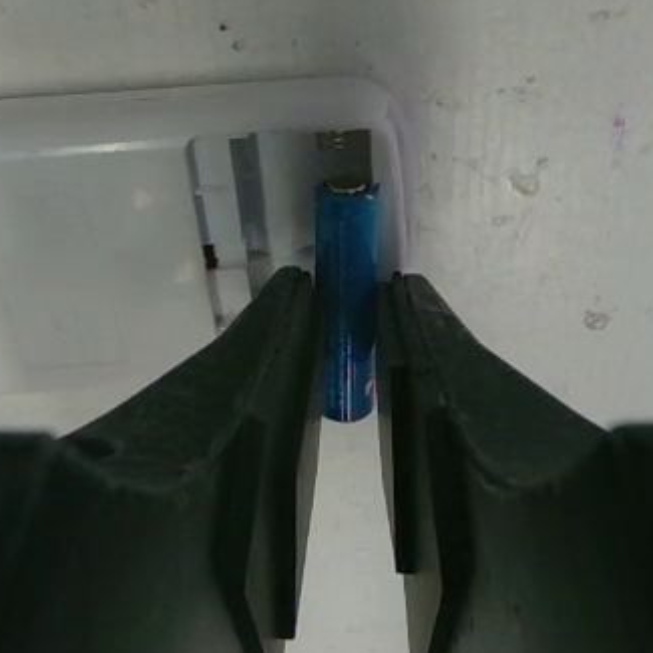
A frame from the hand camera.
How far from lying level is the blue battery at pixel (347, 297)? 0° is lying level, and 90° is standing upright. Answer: 8 degrees
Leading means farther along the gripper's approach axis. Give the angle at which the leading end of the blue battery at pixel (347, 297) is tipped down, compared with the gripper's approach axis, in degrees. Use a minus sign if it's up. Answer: -63
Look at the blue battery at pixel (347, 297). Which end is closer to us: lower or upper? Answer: upper
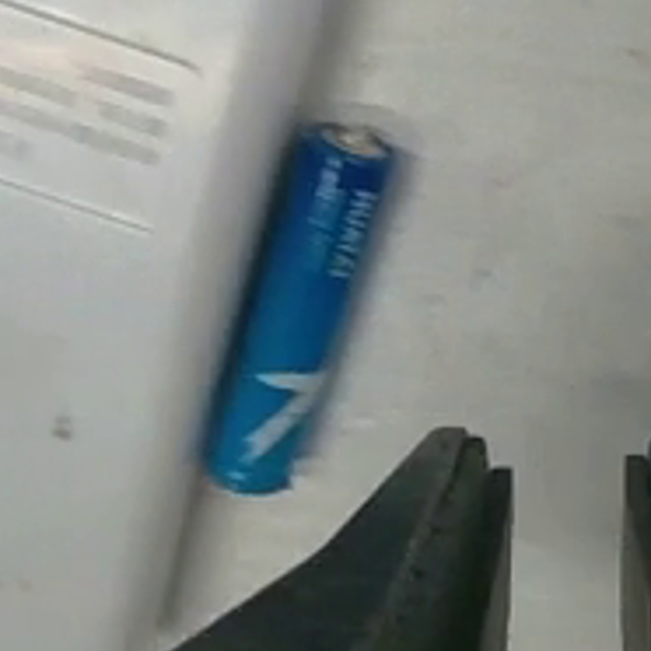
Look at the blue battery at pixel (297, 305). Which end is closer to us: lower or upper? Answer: upper
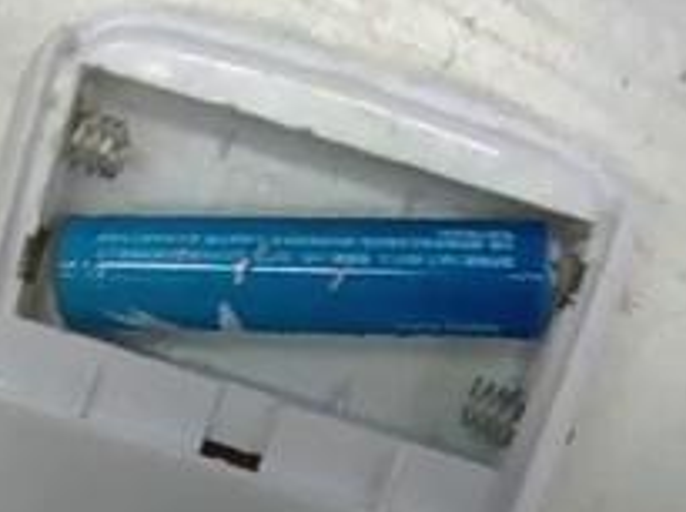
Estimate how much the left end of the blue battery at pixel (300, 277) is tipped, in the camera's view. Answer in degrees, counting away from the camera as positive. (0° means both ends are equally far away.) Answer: 0
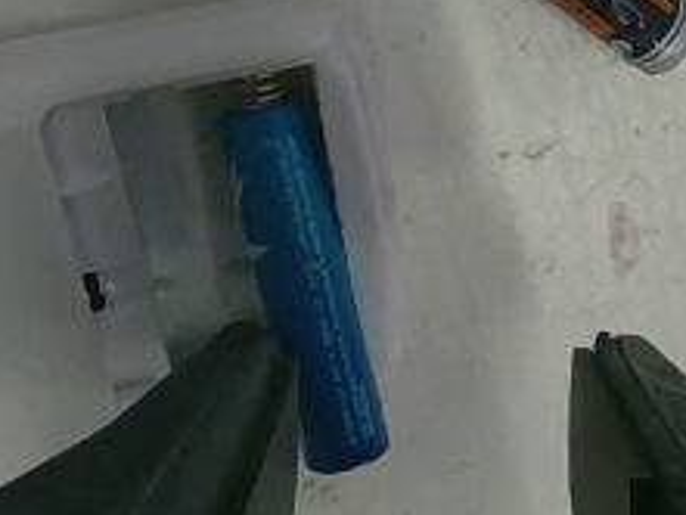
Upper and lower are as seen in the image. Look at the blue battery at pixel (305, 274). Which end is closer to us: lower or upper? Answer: upper
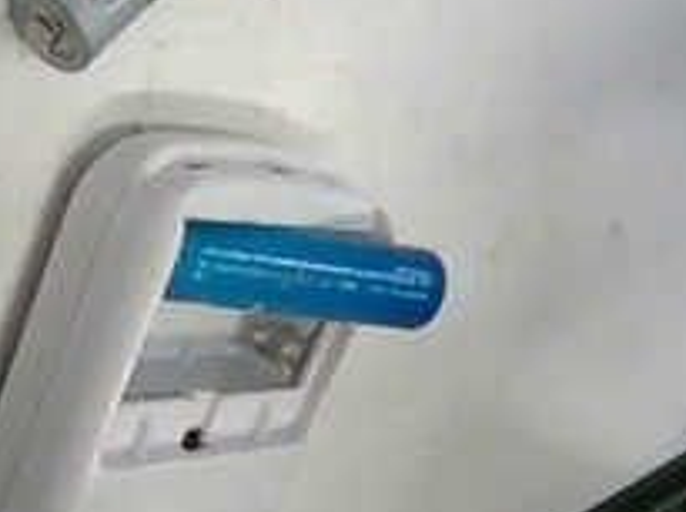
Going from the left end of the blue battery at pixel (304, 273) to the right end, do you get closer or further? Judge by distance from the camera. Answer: further
